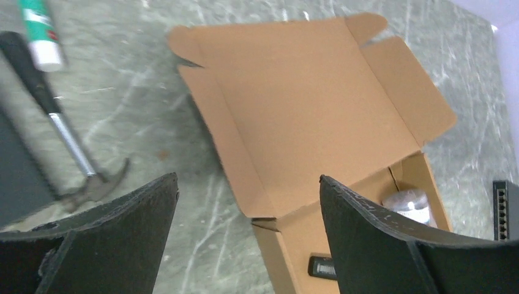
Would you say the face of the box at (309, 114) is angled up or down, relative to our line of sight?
up

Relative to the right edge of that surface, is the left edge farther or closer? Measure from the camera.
closer

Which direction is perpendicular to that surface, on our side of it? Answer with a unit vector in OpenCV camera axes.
x=0.35, y=-0.37, z=-0.86

